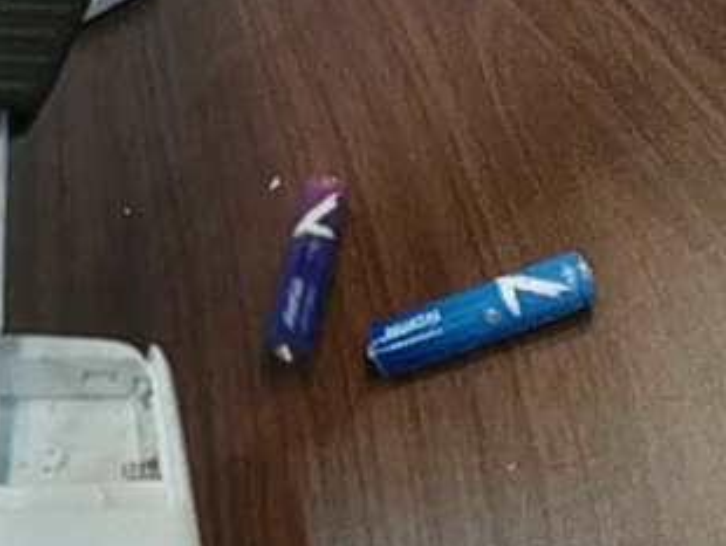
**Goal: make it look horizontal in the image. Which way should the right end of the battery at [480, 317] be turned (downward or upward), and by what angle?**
turn it 19° downward

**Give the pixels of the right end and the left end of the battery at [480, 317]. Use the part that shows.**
[592, 276] and [368, 355]

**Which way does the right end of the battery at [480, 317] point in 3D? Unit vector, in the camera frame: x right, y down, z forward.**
[0.93, -0.33, -0.12]

